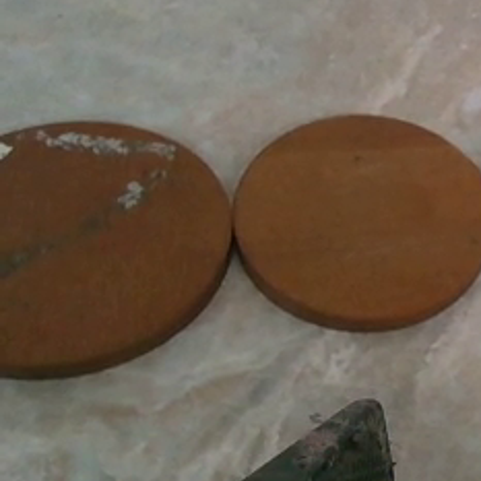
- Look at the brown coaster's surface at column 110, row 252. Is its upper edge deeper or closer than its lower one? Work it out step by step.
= Normal (right, down, forward): (-0.05, -0.53, -0.85)
Result: deeper
